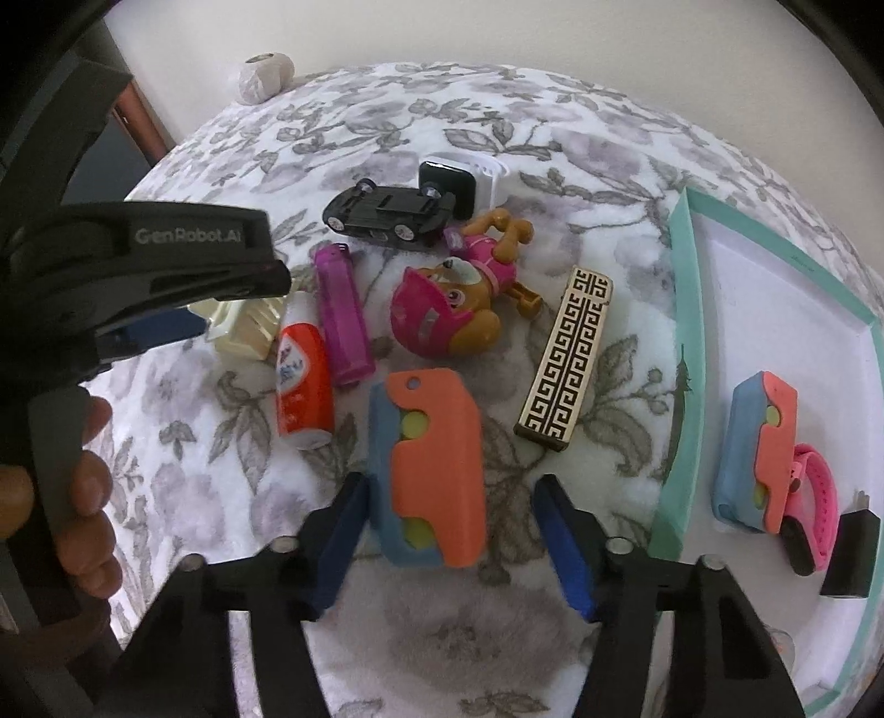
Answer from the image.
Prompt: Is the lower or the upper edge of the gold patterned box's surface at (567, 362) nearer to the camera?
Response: the lower edge

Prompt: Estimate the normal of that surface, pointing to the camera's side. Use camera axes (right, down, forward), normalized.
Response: [-0.15, -0.42, -0.90]

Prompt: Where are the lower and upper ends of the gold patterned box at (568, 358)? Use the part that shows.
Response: (536, 443) and (595, 271)

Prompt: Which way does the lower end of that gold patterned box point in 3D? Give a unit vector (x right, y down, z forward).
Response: [-0.43, 0.84, -0.32]

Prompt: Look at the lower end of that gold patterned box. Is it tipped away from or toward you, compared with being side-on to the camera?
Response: toward me

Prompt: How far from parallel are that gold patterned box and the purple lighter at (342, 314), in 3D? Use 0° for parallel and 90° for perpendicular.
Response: 42 deg

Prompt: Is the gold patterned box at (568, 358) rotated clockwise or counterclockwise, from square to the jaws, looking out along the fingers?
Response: clockwise

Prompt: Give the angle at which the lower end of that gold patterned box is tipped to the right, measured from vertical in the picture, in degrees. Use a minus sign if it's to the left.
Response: -19

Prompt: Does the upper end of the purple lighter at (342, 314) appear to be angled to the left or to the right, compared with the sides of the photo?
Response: to the left

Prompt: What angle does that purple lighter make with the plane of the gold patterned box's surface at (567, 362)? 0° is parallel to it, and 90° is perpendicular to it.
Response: 1 deg

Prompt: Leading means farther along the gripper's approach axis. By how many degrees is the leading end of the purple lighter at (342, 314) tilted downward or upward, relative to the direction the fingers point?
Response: 54 deg upward

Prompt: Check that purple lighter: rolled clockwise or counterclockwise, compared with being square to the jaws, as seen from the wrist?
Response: counterclockwise

